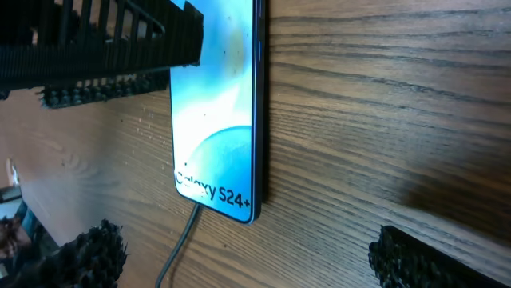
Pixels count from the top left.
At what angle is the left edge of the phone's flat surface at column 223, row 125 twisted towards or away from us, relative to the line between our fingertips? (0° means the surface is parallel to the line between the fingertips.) Away by 37 deg.
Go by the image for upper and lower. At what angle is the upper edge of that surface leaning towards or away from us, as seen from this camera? Towards by 8 deg.
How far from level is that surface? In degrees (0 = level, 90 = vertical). 3 deg.
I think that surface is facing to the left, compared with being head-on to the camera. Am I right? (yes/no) Yes.
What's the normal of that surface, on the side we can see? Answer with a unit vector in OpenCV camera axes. x=-0.60, y=0.15, z=-0.78
